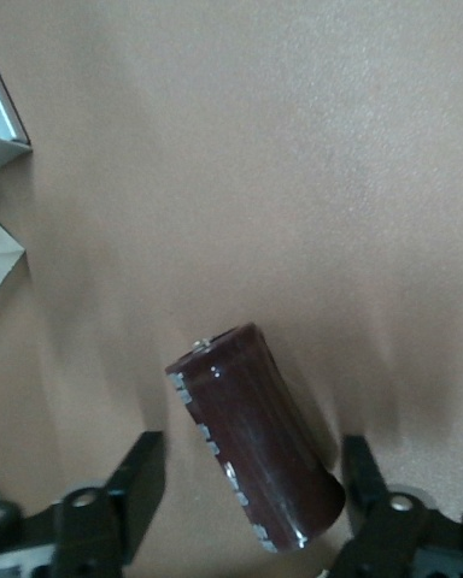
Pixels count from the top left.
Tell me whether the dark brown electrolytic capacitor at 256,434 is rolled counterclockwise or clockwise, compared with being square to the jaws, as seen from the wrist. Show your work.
Ends: upper 205,338; lower 313,541
Axis, lower to upper (right, down, forward): (-0.46, -0.89, 0.05)
Fingers: (0.11, -0.08, 0.99)
Result: Counterclockwise.
